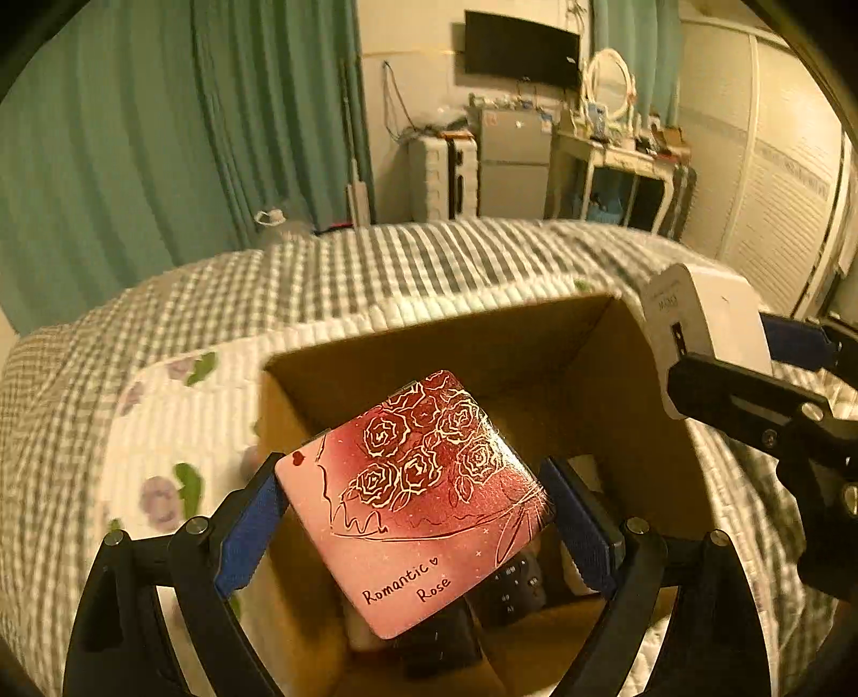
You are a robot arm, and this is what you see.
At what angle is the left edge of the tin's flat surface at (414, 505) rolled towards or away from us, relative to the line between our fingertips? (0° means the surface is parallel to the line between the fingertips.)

3 degrees towards.

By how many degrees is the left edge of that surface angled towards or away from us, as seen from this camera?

4 degrees towards.

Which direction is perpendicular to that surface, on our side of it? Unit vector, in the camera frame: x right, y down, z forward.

(0.11, -0.49, -0.87)

